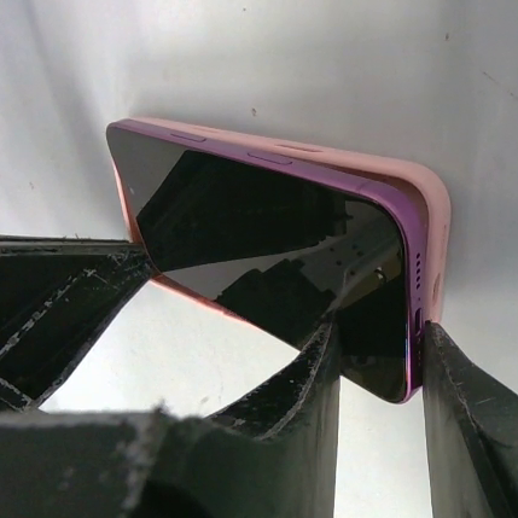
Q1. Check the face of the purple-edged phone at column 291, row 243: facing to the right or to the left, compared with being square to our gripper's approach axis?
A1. left

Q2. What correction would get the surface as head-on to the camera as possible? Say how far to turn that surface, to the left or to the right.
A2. turn it 48° right

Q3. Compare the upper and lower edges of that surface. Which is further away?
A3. lower

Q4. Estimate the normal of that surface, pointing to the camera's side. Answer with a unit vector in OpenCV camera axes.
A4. x=-0.75, y=0.32, z=-0.58

